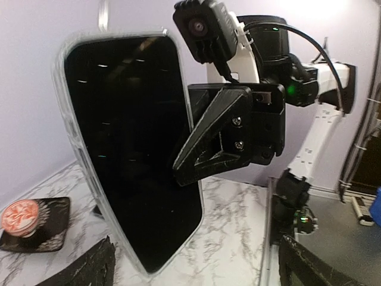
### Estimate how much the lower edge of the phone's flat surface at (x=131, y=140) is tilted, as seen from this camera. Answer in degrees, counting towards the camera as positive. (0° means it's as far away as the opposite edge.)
-7

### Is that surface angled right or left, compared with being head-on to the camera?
Right

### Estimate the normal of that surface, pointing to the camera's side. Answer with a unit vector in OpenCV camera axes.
x=0.75, y=0.12, z=-0.65

